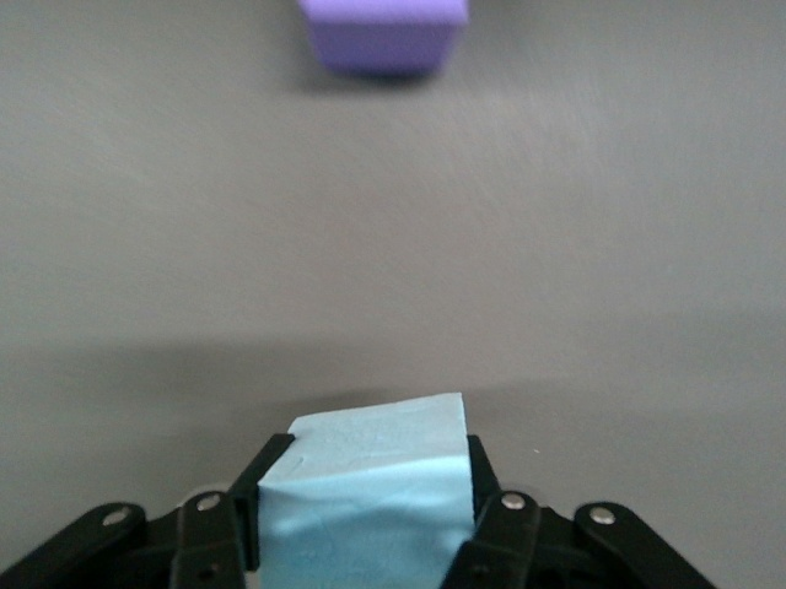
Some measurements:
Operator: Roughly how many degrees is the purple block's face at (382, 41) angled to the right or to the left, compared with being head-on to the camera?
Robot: Right by 4 degrees.
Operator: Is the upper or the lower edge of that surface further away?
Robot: Lower.
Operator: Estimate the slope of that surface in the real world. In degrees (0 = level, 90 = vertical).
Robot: 88 degrees.
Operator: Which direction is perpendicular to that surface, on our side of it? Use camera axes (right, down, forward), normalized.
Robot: [0.03, 1.00, 0.07]
